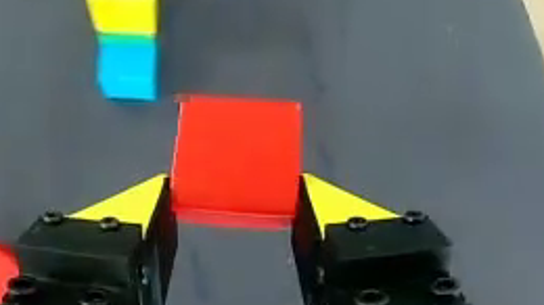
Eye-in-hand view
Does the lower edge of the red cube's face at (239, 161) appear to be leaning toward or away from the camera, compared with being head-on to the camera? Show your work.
Normal (right, down, forward): [0.04, -0.27, -0.96]
Result: Toward the camera.
